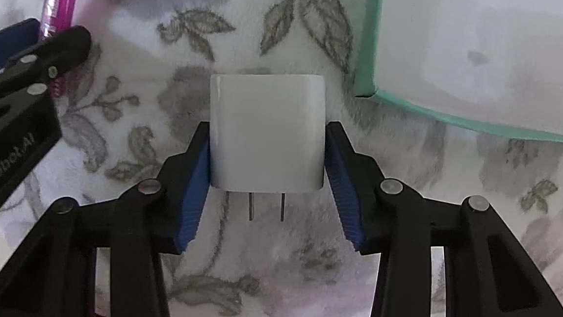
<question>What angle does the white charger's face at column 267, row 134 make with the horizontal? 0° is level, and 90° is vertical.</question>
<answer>3 deg</answer>
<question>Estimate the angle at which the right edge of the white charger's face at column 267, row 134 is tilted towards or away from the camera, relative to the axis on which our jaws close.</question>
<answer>2 deg towards</answer>
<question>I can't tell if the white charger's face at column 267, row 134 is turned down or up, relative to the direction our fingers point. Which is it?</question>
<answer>up</answer>
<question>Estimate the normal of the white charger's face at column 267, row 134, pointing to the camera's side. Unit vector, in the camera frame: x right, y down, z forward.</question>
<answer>(0.02, 0.20, -0.98)</answer>
